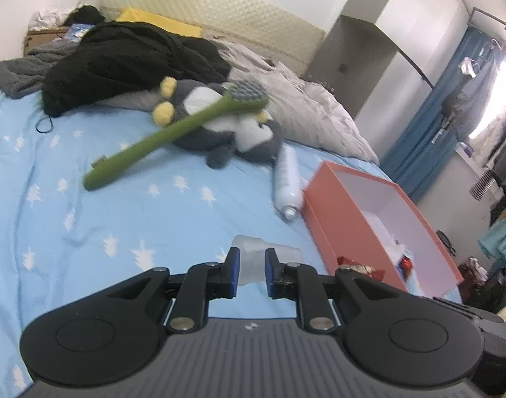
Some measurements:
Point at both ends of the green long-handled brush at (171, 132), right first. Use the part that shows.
(265, 89) and (83, 186)
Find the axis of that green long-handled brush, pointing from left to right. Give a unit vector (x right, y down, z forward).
x=0.65, y=-0.55, z=0.52
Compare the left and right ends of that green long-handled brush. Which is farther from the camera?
The right end
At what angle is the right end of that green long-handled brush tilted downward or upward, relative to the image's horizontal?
Upward by 28 deg
